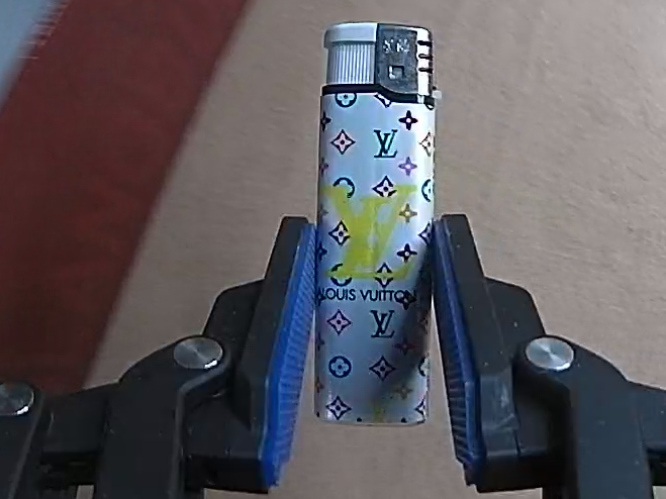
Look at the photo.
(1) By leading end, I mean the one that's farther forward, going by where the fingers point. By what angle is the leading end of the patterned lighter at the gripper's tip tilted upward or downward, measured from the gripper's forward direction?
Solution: Up by 65°.
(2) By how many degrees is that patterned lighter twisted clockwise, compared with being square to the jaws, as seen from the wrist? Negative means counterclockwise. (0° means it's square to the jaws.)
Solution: 3
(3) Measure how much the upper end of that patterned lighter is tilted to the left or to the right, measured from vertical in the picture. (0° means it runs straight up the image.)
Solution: Right by 3°.
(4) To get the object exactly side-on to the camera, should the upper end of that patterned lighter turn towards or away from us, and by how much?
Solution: Turn it away from us by 4°.
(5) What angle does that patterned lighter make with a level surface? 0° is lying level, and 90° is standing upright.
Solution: 15°.
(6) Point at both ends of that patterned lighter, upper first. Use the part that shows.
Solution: (383, 23) and (365, 423)
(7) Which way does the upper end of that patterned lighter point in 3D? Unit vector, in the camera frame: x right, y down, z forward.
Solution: [0.05, -0.99, -0.10]
